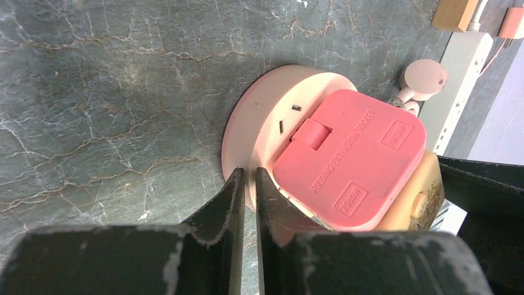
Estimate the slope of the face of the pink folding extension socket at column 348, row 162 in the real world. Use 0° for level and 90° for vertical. 76 degrees
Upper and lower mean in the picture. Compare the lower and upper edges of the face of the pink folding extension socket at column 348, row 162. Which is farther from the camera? upper
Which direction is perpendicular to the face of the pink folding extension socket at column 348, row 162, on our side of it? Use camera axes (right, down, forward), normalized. [-0.32, -0.36, -0.88]
